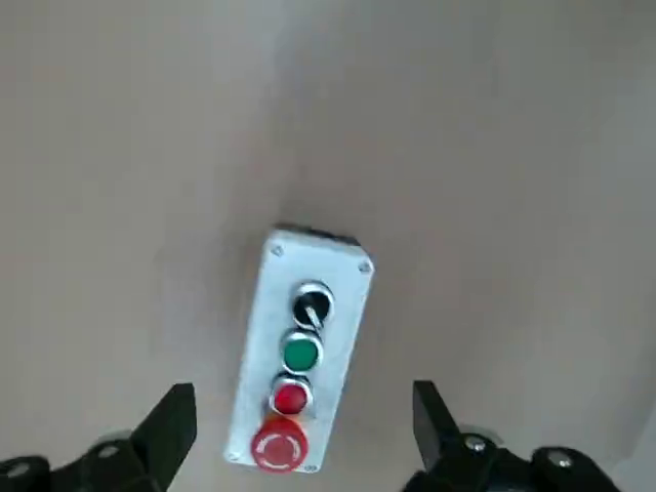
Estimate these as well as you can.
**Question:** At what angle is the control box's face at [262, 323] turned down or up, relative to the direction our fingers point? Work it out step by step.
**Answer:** Normal (right, down, forward): x=0.07, y=0.22, z=-0.97
Fingers: x=0.01, y=-0.11, z=0.99
Result: Down by 7 degrees.

